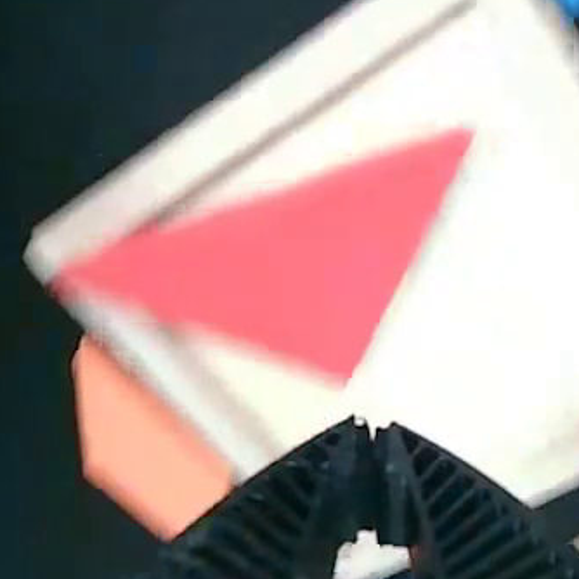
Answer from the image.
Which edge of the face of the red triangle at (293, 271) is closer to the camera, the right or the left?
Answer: the right edge
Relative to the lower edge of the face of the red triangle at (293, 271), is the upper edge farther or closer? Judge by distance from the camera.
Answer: closer
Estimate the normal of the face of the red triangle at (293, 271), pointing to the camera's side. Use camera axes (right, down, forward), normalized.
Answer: x=-0.16, y=0.35, z=-0.92
